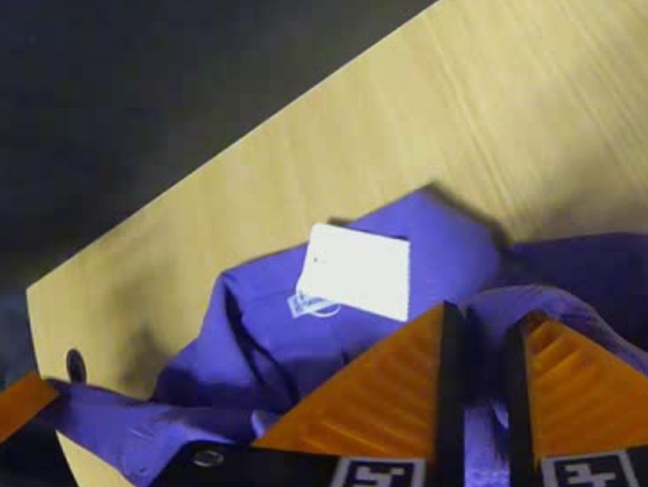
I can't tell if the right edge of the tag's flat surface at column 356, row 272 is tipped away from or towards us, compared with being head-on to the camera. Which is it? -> Towards us.
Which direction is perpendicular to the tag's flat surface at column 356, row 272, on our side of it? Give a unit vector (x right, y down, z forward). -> x=-0.70, y=-0.08, z=-0.71
